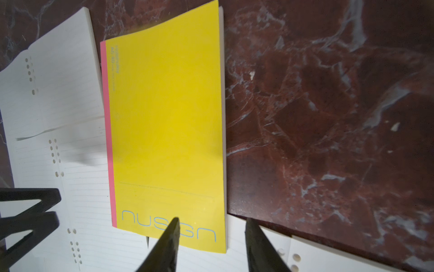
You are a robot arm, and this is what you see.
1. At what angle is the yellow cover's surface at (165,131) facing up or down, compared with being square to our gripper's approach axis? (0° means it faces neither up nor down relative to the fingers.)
21° up
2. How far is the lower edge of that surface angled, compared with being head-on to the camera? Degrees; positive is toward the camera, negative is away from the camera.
-4
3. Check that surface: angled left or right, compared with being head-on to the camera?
left
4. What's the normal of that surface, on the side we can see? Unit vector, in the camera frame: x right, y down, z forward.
x=-0.32, y=0.08, z=-0.95
